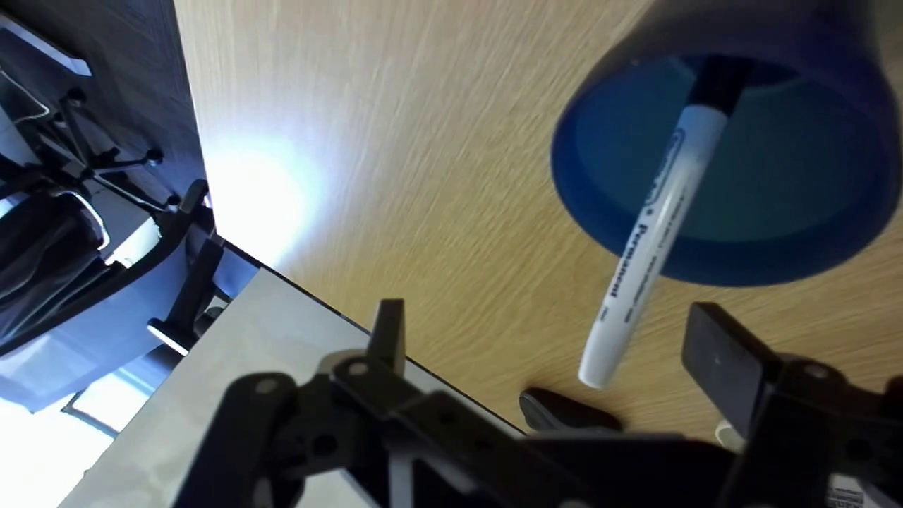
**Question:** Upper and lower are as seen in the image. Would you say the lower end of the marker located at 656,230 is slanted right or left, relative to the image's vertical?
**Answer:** Left

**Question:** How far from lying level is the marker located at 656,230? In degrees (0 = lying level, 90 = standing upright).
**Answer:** 50°

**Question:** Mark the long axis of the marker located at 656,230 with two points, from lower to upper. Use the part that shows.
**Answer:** 589,385 and 732,55

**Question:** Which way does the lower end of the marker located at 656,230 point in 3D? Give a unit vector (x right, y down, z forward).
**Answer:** (-0.34, 0.93, 0.15)

